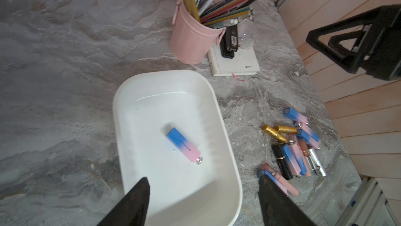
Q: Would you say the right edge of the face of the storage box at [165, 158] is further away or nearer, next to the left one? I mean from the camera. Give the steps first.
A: Normal (right, down, forward): x=0.35, y=-0.24, z=-0.91
Result: Further away
